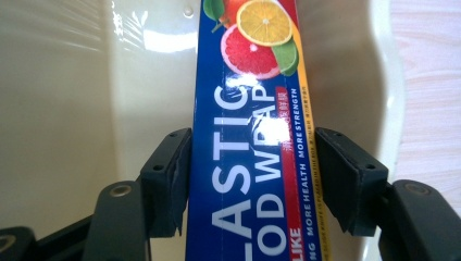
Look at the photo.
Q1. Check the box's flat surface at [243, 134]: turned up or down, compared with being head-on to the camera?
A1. Up.

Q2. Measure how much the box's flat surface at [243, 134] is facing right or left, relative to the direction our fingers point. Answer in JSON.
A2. {"direction": "right", "degrees": 3}

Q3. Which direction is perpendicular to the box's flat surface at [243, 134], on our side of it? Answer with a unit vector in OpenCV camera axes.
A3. (0.04, -0.25, -0.97)

